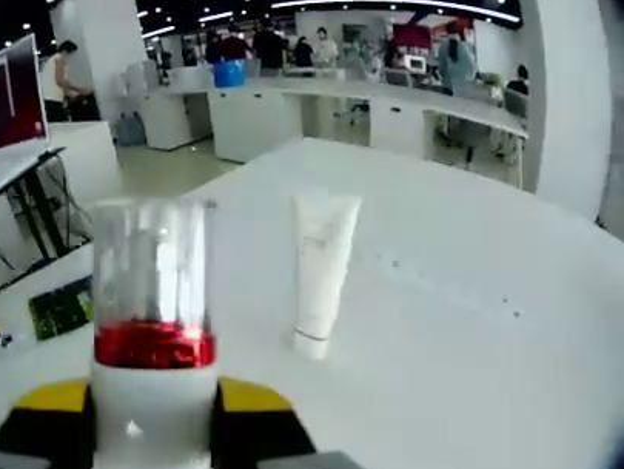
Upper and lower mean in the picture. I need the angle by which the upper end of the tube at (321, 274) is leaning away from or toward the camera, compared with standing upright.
4° away from the camera
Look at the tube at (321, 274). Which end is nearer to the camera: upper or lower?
the upper end
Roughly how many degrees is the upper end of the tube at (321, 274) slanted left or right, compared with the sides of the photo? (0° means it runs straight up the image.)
6° right
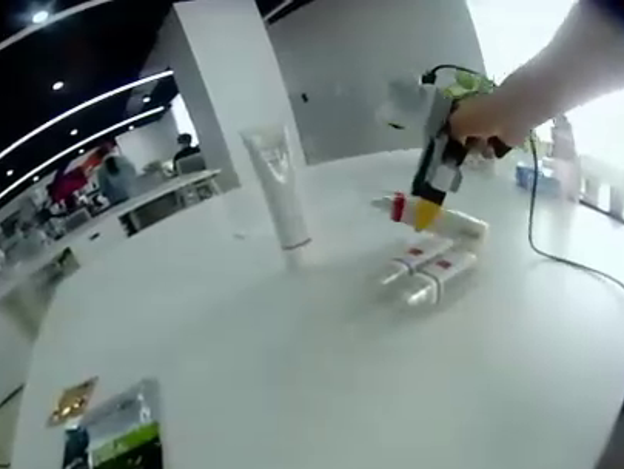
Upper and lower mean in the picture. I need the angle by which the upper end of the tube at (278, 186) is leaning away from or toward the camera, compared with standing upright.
2° away from the camera
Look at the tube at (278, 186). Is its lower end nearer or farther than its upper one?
farther
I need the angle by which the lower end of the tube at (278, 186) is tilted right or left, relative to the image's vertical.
17° right
